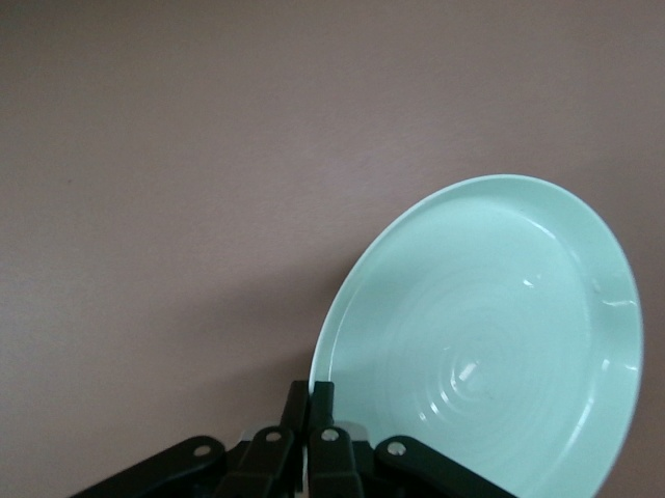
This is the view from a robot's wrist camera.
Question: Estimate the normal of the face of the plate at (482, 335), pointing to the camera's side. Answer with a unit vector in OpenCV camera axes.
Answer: (0.20, 0.14, -0.97)

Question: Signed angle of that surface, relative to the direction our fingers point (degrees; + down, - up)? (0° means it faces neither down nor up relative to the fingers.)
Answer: 4

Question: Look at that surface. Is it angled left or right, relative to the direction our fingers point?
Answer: right

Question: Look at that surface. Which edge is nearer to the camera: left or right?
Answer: left

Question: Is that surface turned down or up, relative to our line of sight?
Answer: down

